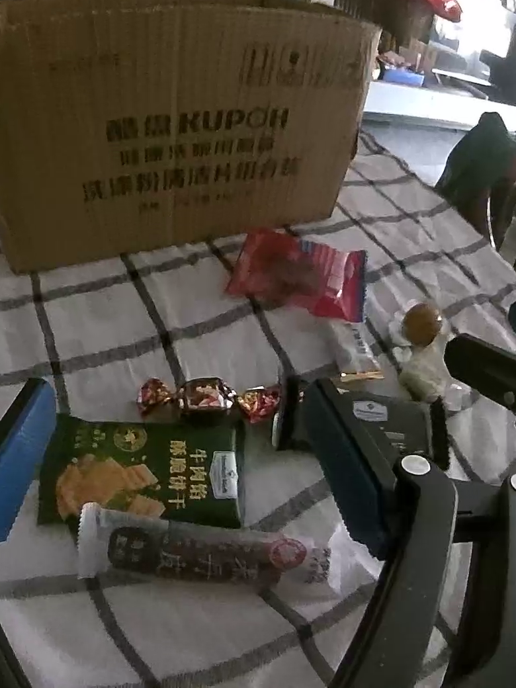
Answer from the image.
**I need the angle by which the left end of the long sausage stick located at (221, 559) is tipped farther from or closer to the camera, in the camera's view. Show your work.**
Ends: left (76, 530); right (368, 564)
Axis, right to left (right, down, forward): (-0.98, -0.15, -0.12)
Result: 8 deg closer to the camera

